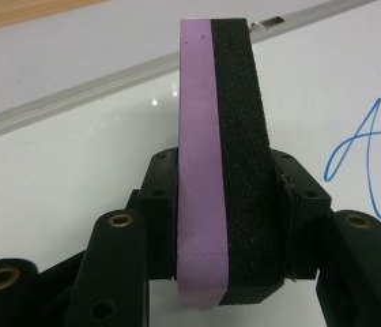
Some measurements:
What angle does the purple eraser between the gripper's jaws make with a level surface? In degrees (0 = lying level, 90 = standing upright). 9 degrees.
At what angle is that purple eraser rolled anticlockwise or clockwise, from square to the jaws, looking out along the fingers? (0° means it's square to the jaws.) Anticlockwise by 1 degree.
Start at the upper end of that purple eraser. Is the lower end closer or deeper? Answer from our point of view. Closer.
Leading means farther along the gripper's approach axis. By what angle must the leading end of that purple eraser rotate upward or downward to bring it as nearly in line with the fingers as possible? Turn it down by 49 degrees.
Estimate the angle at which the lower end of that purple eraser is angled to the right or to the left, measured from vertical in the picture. Right by 1 degree.
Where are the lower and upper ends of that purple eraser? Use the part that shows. (203, 305) and (197, 20)
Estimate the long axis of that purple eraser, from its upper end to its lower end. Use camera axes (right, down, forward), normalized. [0.00, 0.92, -0.40]
